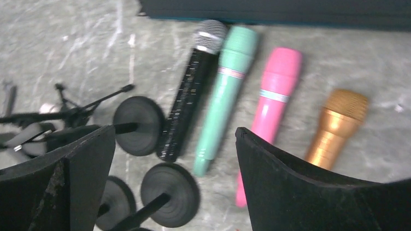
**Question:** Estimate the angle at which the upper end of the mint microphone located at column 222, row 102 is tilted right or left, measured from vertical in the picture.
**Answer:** 19 degrees right

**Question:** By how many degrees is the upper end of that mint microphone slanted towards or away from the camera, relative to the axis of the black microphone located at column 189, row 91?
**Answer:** 0 degrees

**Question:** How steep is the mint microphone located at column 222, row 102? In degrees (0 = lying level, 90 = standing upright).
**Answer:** 4 degrees

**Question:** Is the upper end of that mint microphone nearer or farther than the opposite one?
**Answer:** nearer

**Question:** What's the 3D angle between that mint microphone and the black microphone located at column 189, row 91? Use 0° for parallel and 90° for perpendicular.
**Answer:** 3 degrees

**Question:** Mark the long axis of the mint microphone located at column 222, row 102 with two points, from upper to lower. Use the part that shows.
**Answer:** column 247, row 28 and column 197, row 175

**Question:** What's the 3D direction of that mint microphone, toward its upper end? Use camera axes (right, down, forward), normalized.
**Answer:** x=0.30, y=-0.92, z=-0.24

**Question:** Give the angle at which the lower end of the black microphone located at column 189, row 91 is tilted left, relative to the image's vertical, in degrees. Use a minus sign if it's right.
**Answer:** 20

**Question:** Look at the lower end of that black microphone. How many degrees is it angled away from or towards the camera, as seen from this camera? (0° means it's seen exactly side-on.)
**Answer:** 11 degrees away from the camera

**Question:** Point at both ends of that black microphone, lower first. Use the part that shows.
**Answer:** column 164, row 161 and column 215, row 20

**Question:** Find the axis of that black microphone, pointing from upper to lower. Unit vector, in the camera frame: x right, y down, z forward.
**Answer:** x=-0.35, y=0.91, z=0.24

